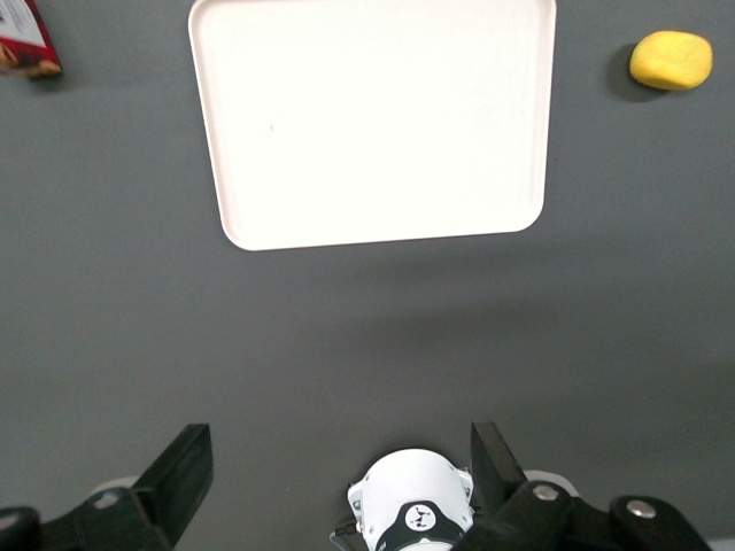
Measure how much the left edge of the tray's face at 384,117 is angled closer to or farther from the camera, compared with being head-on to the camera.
4 degrees closer
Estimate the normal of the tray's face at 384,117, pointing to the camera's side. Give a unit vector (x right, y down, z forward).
(0.04, 0.31, -0.95)
